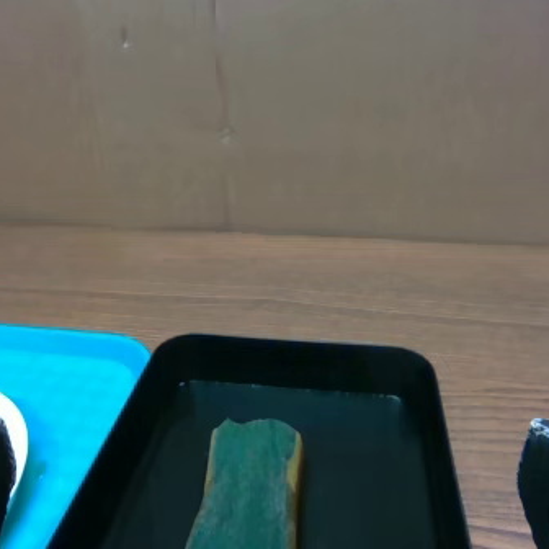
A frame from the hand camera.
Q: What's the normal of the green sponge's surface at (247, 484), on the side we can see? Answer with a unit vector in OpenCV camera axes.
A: (-0.13, -0.85, -0.50)
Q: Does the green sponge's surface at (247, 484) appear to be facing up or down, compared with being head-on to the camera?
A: up
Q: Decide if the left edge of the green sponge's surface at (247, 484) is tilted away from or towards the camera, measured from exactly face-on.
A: away from the camera
